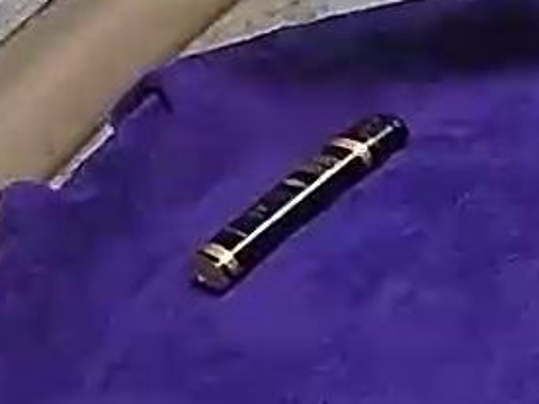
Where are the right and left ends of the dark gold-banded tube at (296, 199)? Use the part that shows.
(399, 119) and (197, 283)

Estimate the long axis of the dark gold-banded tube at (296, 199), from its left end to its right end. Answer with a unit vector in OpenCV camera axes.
x=0.75, y=-0.59, z=0.29

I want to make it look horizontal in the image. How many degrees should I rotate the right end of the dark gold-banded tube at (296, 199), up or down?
Turn it 39° down.

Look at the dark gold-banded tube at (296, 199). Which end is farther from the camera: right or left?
The right end.

